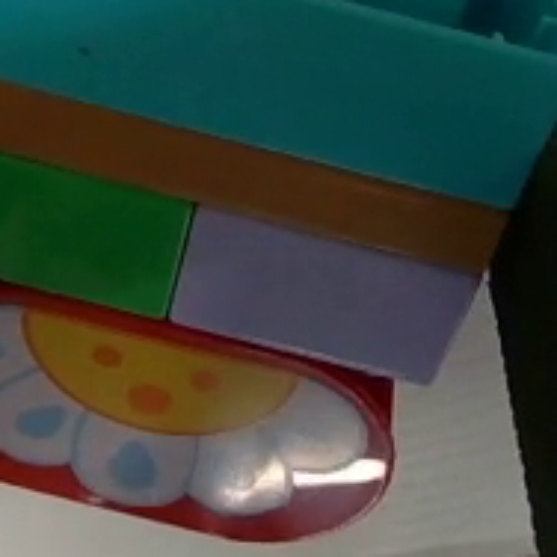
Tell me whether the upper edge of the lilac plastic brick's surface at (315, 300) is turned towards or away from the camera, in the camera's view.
towards the camera
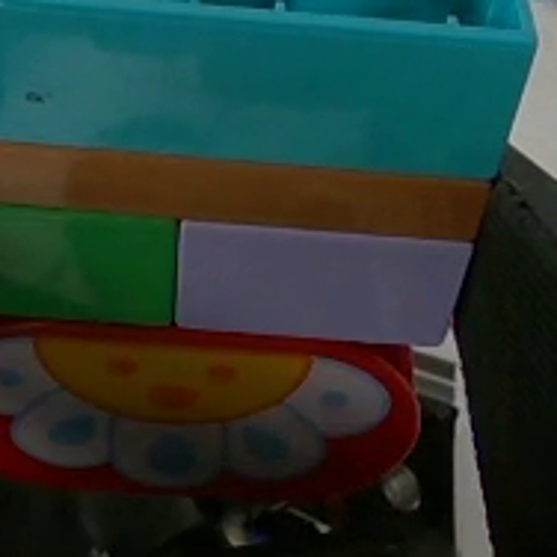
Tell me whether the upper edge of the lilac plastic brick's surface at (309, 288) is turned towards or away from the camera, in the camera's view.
towards the camera
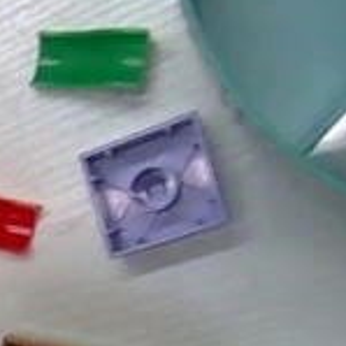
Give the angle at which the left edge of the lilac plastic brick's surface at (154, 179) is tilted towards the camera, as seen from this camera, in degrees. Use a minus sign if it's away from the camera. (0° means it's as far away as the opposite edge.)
-6
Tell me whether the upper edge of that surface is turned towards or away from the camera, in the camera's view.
towards the camera
